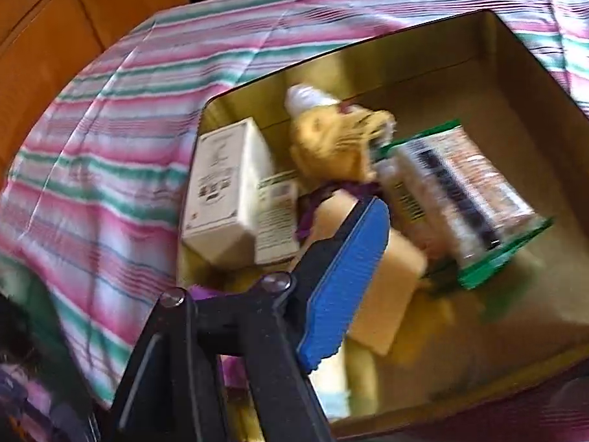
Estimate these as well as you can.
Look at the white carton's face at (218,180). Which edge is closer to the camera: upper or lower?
Lower
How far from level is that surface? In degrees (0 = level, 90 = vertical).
3 degrees
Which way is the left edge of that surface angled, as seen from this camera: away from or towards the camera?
Away
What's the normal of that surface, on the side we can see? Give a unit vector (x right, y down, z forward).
x=-0.45, y=-0.51, z=-0.73
